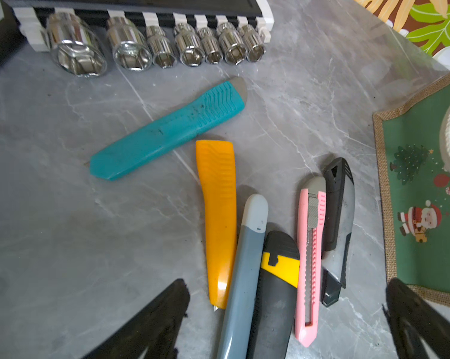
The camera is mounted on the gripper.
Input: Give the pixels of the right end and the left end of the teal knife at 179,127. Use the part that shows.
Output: 248,89 and 92,175
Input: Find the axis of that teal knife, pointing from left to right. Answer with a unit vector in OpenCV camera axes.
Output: (0.78, -0.58, 0.23)
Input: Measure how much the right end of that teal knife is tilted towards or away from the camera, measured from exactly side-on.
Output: 13 deg away
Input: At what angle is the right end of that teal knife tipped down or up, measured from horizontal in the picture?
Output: 29 deg up
